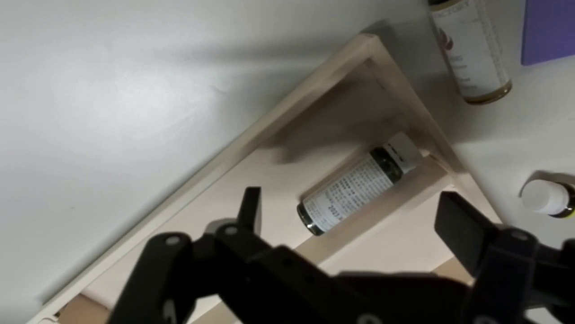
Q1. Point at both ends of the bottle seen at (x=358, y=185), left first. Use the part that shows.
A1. (x=305, y=225) and (x=414, y=143)

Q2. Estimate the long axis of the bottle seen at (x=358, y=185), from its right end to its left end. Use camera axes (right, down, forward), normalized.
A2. x=-0.74, y=0.62, z=0.27

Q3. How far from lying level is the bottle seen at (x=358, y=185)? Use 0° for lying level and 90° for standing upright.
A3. 2 deg

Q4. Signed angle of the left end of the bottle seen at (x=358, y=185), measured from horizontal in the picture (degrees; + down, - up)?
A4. 37

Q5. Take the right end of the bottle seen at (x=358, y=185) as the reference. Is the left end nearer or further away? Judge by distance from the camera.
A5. further away

